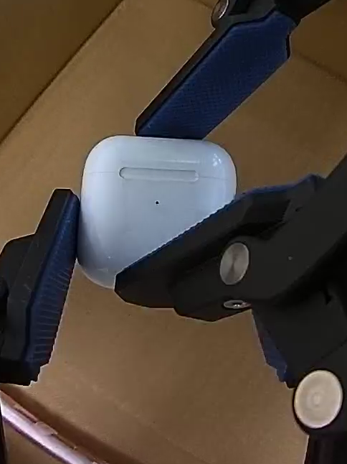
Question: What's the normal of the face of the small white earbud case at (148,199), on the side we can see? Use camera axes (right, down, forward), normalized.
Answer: [0.16, -0.22, -0.96]

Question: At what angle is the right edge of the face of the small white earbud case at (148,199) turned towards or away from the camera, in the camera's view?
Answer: 7° away from the camera.

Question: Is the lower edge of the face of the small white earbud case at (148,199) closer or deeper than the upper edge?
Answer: Closer.

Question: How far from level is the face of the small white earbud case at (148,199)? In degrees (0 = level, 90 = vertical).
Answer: 11°.

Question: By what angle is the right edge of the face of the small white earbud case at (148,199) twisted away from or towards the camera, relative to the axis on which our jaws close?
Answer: 7° away from the camera.

